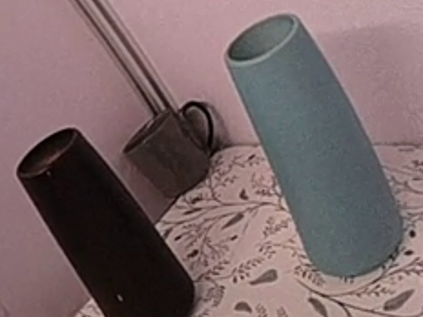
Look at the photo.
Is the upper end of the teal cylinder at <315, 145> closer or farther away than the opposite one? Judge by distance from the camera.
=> closer
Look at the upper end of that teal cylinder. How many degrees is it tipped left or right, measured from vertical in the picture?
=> left by 23°
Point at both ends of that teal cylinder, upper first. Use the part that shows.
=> <255, 23> and <362, 273>
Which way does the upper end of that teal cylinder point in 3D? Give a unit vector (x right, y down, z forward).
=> [-0.44, -0.79, -0.42]
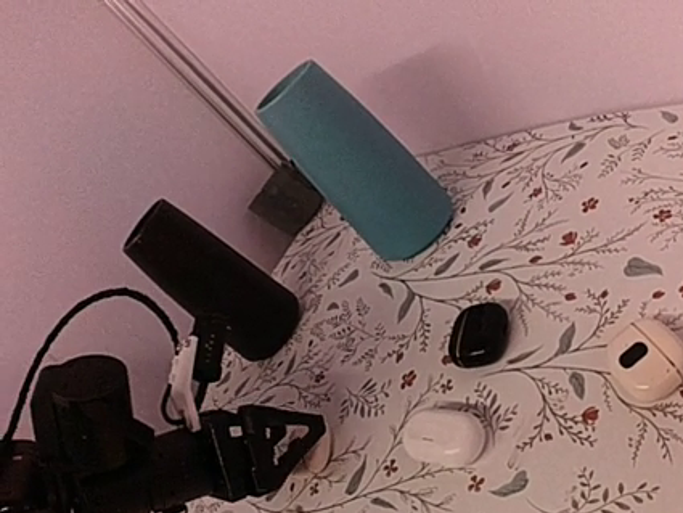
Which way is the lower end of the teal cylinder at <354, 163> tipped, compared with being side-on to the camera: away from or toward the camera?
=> away
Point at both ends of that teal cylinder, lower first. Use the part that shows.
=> <427, 247> and <282, 79>
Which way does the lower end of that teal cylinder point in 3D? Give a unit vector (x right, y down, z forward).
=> [0.65, 0.65, 0.39]
